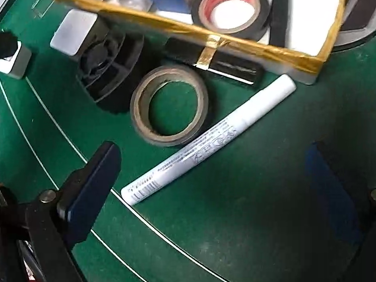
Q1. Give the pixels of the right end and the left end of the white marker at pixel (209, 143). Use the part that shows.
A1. (292, 79) and (123, 200)

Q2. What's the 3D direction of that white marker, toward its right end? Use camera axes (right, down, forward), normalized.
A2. [0.80, -0.58, -0.16]

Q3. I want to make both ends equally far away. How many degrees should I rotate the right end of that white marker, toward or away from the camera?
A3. Turn it away from the camera by 7°

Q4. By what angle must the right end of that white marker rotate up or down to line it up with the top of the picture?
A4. Turn it down by 36°

